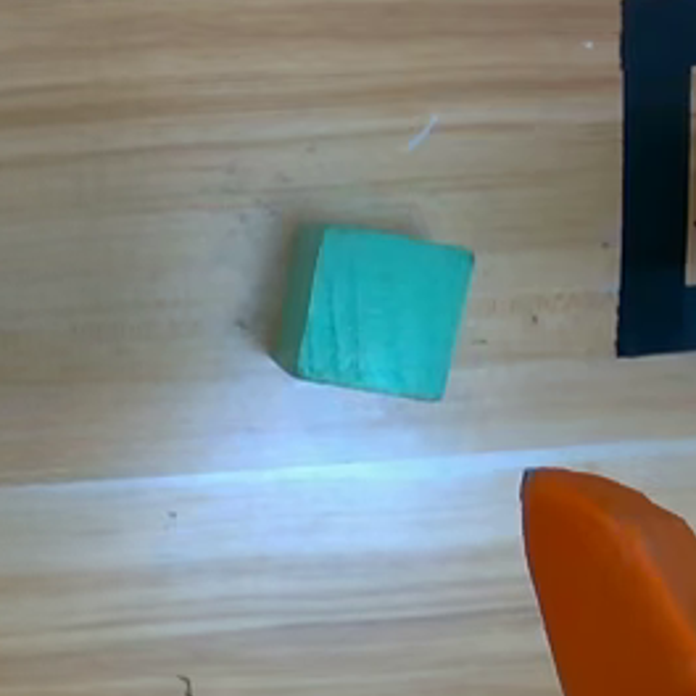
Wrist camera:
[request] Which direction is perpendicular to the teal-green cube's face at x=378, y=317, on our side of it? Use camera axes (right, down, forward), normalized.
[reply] x=0.20, y=0.10, z=-0.97
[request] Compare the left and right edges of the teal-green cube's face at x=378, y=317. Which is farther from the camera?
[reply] The right edge
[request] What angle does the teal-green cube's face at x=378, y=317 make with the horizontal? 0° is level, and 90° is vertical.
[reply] 0 deg
